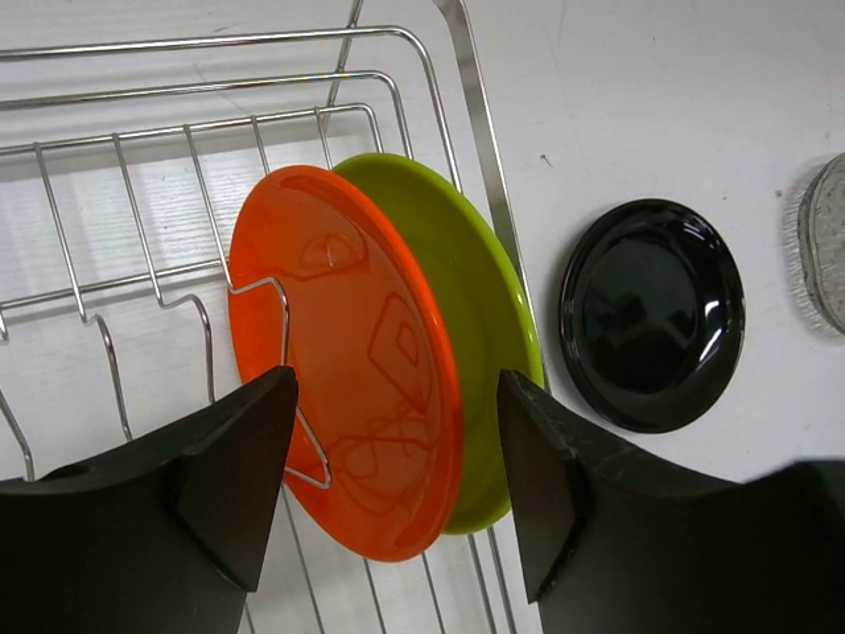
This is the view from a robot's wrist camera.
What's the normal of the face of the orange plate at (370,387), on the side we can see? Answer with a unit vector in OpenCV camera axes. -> [-0.72, 0.18, -0.67]
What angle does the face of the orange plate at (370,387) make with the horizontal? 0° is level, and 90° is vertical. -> 68 degrees
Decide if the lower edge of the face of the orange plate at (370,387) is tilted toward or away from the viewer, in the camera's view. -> away from the viewer
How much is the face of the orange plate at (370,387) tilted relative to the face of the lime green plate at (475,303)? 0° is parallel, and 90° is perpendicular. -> 1 degree
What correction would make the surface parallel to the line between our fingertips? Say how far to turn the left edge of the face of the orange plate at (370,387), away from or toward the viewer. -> turn it 47 degrees toward the viewer
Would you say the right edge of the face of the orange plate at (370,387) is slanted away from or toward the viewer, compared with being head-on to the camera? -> toward the viewer
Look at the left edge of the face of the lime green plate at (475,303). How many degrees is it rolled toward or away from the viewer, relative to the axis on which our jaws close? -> 46 degrees away from the viewer
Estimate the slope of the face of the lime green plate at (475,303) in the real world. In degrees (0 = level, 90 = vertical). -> 68 degrees
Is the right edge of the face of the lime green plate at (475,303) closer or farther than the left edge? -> closer
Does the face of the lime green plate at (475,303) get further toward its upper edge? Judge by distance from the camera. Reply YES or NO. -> NO
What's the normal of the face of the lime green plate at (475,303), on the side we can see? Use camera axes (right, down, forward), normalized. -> [-0.72, 0.19, -0.67]
